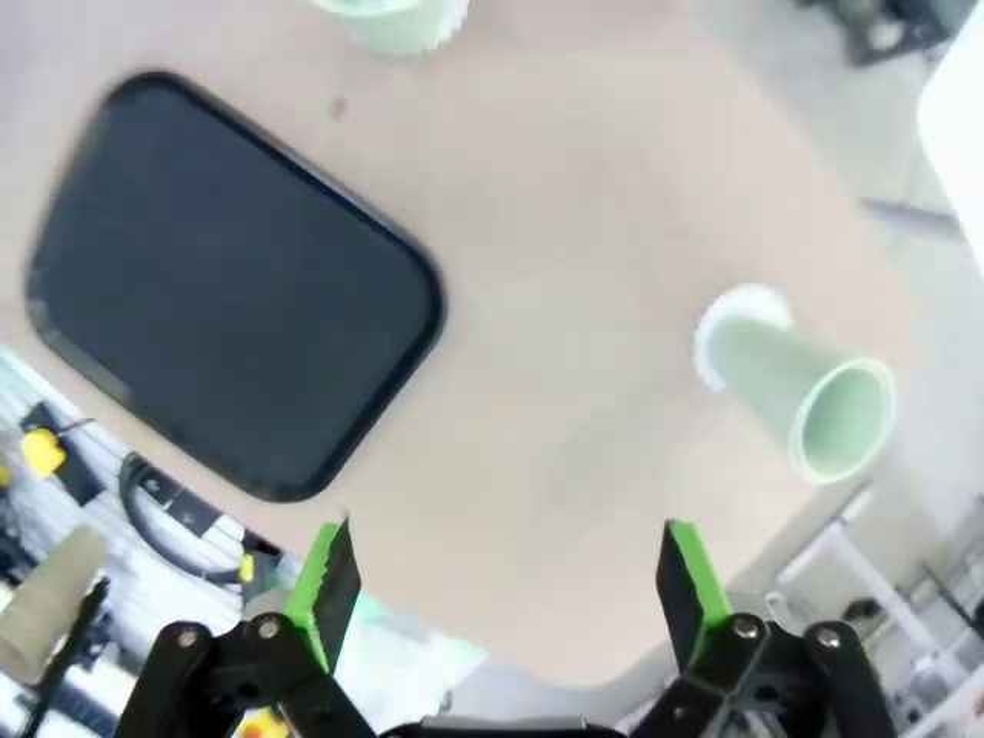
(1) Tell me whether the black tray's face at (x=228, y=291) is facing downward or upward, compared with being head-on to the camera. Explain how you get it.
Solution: Normal (right, down, forward): [0.08, 0.34, -0.94]
Result: downward
